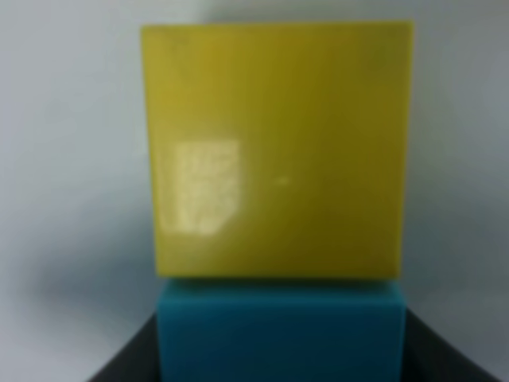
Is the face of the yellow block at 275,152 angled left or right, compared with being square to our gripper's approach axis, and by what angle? 5° left.
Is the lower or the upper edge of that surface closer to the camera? Upper.
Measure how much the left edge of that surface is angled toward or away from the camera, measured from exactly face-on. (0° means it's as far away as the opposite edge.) 2° away.
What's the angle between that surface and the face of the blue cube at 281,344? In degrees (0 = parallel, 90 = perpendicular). 6°.
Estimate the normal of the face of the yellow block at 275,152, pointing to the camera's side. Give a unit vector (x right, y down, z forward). [-0.08, 0.23, -0.97]
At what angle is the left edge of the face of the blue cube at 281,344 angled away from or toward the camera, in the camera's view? 0°.
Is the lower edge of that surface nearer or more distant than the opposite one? More distant.
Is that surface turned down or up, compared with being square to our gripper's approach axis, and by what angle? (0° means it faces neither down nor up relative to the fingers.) 15° up.
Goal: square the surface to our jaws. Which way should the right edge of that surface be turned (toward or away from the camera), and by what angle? Turn it 3° away from the camera.
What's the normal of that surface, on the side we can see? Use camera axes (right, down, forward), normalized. [-0.05, 0.13, -0.99]
